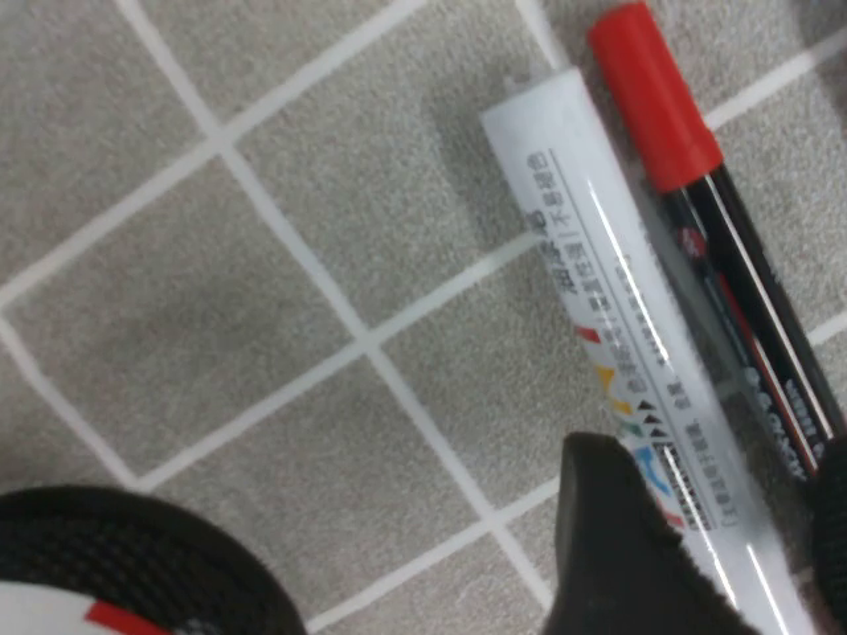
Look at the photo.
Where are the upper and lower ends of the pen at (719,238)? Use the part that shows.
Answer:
(609,12) and (833,471)
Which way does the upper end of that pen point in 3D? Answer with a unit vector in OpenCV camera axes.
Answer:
(-0.50, -0.84, -0.20)
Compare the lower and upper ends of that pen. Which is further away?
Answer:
lower
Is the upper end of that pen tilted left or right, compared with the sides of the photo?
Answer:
left
